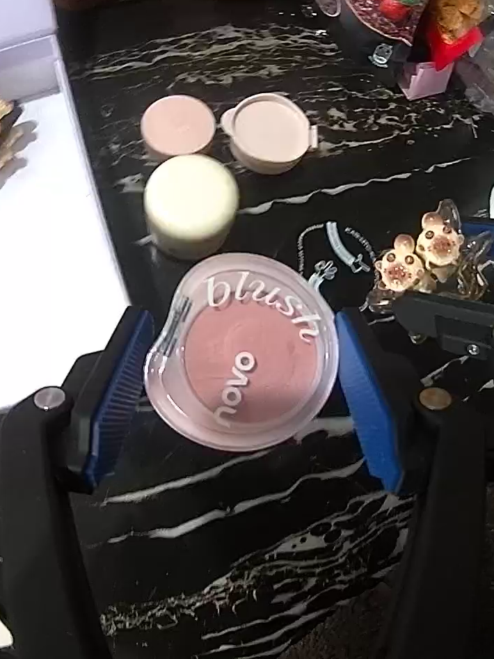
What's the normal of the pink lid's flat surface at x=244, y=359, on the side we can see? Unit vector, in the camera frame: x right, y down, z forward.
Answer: [0.19, -0.06, -0.98]
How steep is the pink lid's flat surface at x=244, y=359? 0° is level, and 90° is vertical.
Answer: 4 deg
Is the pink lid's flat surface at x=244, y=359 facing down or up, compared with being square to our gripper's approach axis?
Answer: Up
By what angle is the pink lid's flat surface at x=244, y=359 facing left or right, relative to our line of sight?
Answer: 10 deg right
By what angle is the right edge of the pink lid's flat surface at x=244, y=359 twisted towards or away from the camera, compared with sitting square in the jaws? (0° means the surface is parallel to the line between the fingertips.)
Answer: 10 deg away from the camera
